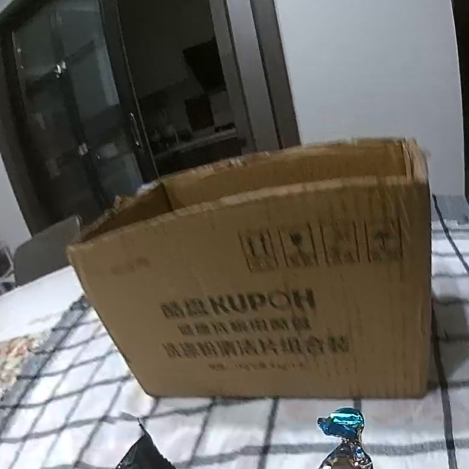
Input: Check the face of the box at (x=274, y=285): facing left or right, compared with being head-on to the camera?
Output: Left.
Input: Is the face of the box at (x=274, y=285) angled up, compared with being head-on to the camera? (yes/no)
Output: No.
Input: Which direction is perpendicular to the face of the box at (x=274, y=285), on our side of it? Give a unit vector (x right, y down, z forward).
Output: (-0.34, 0.42, -0.84)
